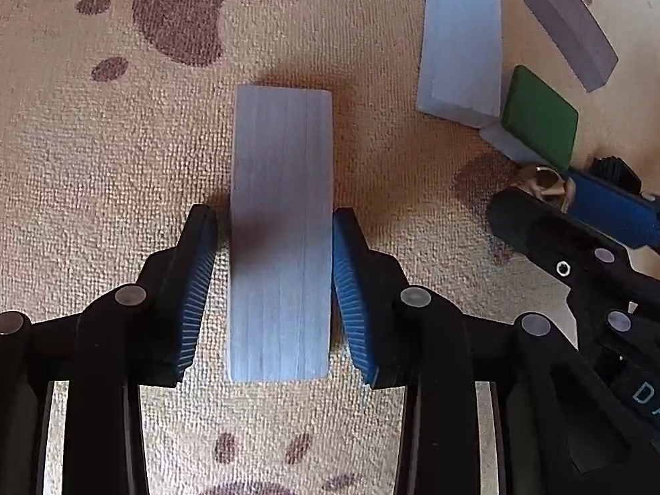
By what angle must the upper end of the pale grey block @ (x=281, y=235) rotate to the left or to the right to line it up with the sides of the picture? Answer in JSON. {"turn": "none", "degrees": 0}
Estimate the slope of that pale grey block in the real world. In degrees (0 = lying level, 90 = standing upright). 2°.
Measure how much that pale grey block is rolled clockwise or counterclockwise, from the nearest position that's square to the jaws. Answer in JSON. {"direction": "none", "degrees": 0}
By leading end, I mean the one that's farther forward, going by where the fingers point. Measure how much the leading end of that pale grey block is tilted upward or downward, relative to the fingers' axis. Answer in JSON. {"direction": "up", "degrees": 61}
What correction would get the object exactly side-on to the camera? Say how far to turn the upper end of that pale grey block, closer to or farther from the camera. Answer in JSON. {"turn": "farther", "degrees": 4}
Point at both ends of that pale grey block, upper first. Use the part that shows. (x=281, y=86) and (x=279, y=382)
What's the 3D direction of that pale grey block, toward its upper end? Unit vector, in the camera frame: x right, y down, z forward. [0.00, -1.00, -0.09]
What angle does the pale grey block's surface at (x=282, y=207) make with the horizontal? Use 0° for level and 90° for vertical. 1°.
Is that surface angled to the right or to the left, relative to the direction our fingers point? Right.
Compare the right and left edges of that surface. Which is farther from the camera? The right edge.
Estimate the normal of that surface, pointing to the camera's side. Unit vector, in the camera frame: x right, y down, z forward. [0.30, 0.07, -0.95]
